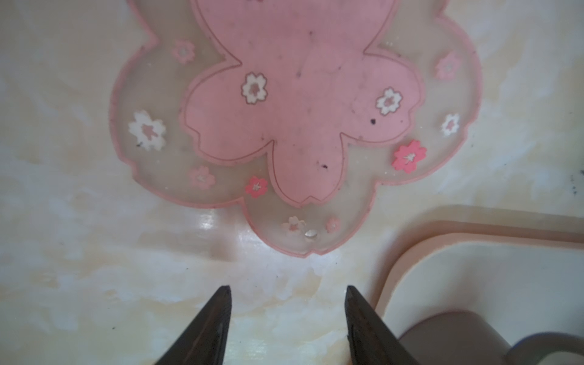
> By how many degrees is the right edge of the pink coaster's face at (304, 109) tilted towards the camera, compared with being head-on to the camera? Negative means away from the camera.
-10
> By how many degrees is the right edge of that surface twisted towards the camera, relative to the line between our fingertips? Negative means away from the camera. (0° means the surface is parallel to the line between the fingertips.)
-5
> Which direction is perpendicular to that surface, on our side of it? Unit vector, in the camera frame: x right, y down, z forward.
x=0.11, y=0.36, z=-0.92
